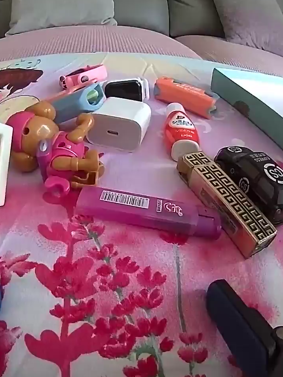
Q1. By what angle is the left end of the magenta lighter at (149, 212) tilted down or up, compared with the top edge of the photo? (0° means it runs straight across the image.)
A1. Up by 12°.

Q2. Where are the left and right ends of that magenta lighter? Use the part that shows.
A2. (77, 197) and (221, 228)

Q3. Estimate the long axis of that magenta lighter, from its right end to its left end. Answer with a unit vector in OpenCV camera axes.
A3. (-0.98, -0.20, 0.03)

